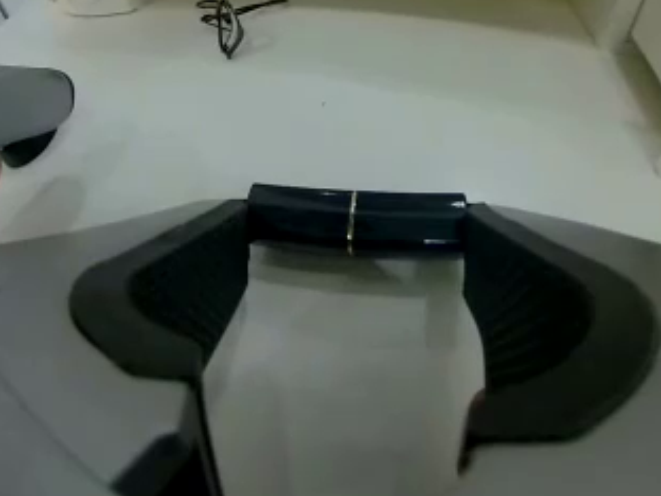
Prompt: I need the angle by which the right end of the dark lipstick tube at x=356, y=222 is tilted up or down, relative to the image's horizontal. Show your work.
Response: Ends: right x=467, y=223; left x=245, y=212
Result: 3 degrees down

